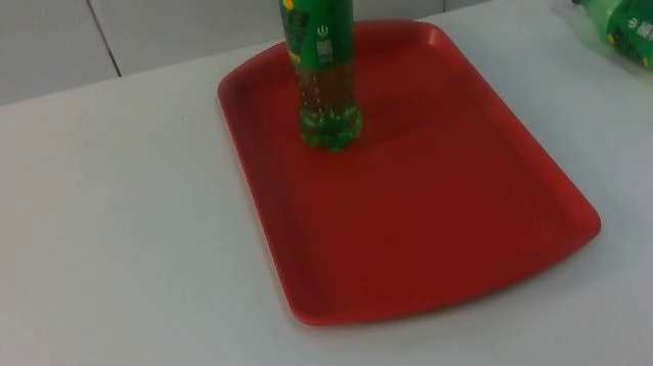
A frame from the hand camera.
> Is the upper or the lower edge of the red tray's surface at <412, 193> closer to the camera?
lower
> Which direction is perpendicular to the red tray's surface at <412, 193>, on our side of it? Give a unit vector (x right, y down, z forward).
(-0.09, -0.72, -0.69)
